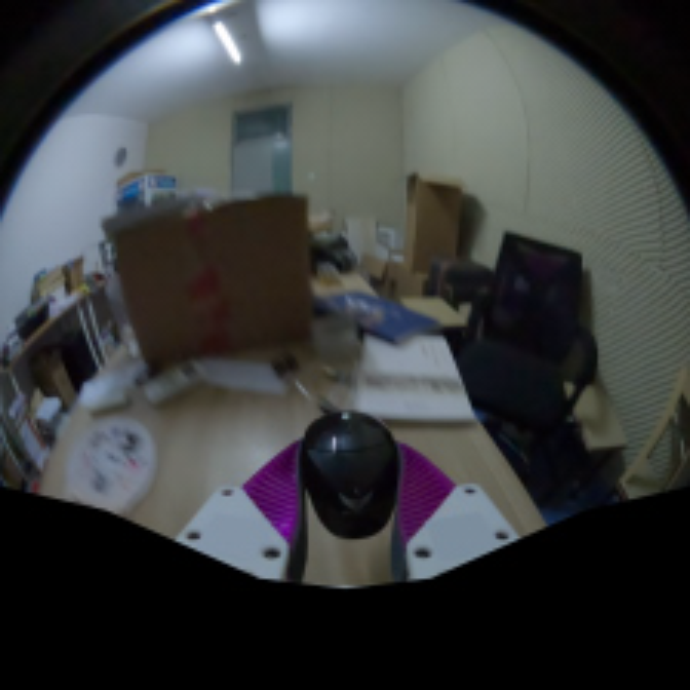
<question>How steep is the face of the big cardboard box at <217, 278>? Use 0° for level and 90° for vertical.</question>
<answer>90 degrees</answer>
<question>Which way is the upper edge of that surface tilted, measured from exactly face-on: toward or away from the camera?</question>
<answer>toward</answer>
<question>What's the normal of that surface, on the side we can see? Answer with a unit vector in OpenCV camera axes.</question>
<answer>x=0.28, y=0.47, z=-0.83</answer>
